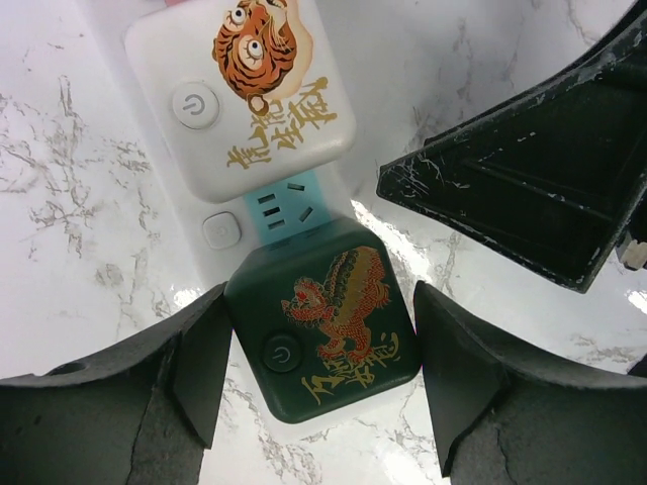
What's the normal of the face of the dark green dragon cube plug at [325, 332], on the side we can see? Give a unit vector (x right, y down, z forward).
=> x=0.05, y=0.06, z=-1.00
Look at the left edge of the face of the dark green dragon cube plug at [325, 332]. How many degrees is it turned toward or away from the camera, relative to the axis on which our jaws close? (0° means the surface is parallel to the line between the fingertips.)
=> toward by 4 degrees
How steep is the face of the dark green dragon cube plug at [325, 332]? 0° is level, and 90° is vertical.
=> 7 degrees
